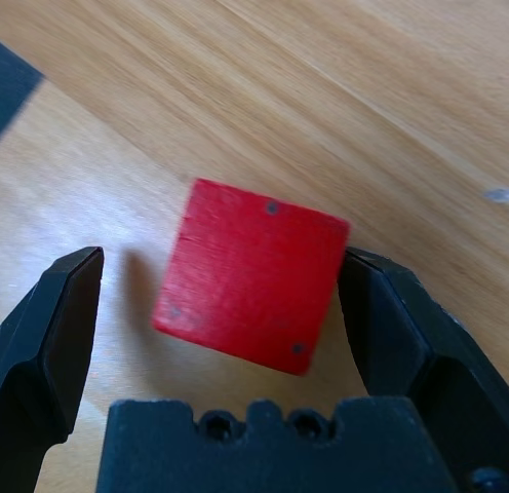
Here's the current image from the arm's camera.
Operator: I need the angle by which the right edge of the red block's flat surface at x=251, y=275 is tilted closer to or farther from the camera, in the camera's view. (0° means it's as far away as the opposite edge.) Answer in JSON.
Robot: {"direction": "farther", "degrees": 3}
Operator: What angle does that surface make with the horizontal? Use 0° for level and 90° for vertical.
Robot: 2 degrees.
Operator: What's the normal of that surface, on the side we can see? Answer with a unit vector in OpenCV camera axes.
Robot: [0.06, -0.07, -1.00]
